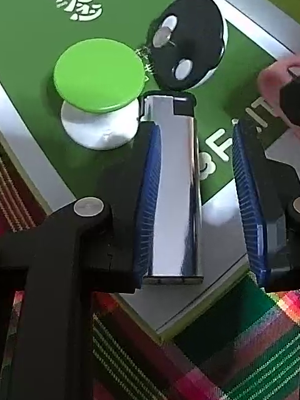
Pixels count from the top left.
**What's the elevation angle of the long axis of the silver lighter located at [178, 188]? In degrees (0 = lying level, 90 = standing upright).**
1°

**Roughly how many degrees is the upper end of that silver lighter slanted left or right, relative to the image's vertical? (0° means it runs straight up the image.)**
1° left

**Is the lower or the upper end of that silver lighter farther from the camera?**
the upper end

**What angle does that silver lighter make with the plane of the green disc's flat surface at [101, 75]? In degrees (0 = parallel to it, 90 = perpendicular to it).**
1°

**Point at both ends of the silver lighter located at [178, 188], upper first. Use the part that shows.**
[176, 91] and [181, 283]

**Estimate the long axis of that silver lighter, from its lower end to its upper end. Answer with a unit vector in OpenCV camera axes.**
[0.02, -0.95, 0.32]

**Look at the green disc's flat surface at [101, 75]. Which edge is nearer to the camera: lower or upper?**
the lower edge

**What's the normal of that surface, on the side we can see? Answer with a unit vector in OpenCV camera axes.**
[0.09, -0.33, -0.94]

